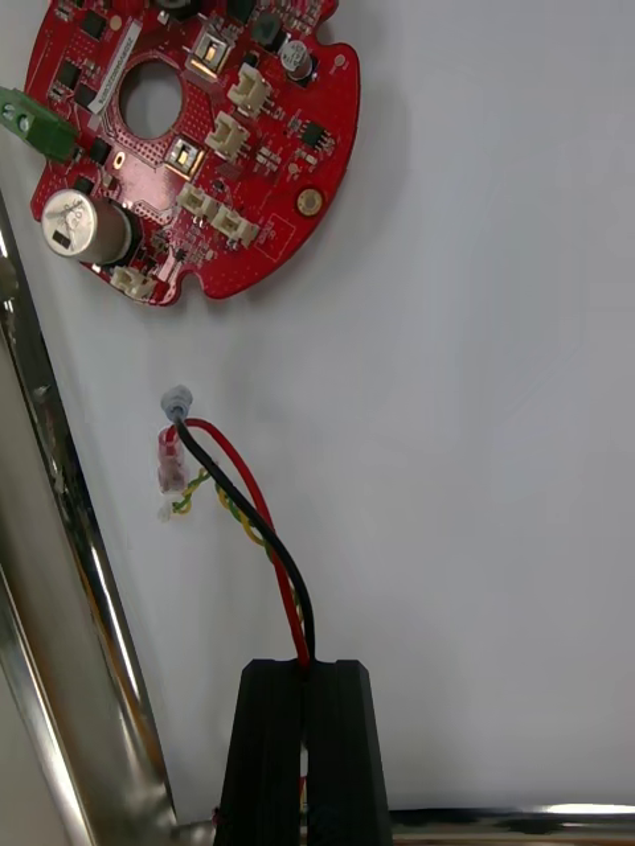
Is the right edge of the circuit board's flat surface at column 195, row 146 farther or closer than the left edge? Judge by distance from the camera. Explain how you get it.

Normal (right, down, forward): x=-0.24, y=0.17, z=-0.96
Result: Closer.

